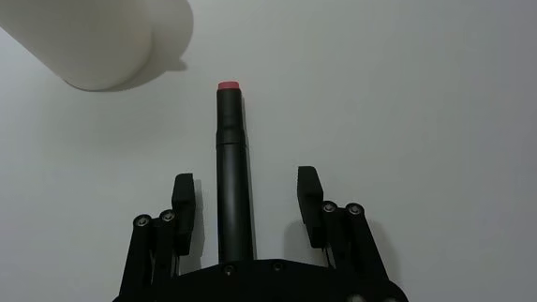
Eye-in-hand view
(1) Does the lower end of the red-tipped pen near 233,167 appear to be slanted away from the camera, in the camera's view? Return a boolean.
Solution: false
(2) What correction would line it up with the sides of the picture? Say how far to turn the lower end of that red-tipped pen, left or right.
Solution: turn it left by 3 degrees
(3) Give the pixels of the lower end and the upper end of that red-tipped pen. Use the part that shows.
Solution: 237,262 and 229,81
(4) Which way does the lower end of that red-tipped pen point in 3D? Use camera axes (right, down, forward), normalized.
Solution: [0.08, 0.95, -0.30]
